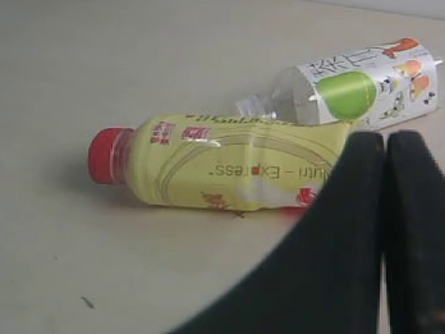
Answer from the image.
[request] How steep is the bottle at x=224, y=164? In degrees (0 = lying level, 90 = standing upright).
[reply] 1°.
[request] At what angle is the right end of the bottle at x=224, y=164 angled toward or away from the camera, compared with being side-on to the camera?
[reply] 23° toward.
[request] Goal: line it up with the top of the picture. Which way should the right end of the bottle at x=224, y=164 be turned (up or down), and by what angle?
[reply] Turn it 2° up.
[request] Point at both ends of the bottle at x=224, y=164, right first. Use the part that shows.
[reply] x=348, y=169 and x=88, y=159
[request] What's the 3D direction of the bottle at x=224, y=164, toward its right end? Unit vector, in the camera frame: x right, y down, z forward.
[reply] x=0.92, y=0.07, z=-0.37
